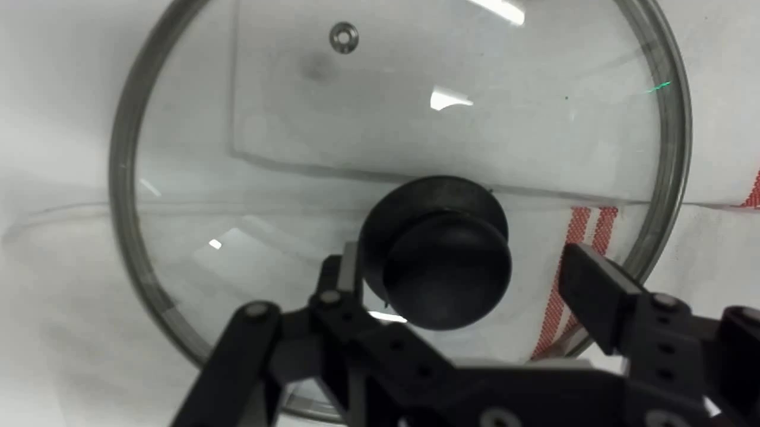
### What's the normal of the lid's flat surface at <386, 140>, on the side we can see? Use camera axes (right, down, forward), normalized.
(0.10, 0.39, -0.92)

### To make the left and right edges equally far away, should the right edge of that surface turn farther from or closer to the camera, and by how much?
Turn it 7 degrees closer to the camera.

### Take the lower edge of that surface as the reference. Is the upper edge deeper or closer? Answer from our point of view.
Closer.

